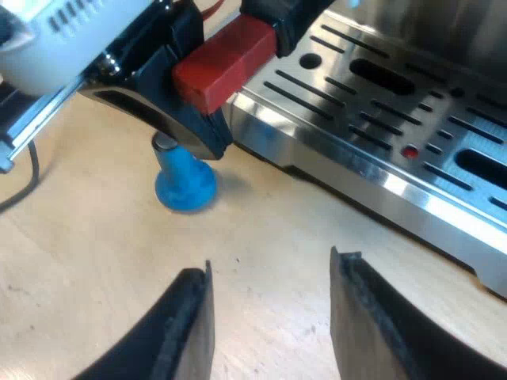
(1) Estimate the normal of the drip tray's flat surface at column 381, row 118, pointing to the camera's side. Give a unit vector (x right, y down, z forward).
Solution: [-0.11, -0.52, -0.85]
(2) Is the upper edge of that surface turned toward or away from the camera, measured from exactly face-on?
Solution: Away.
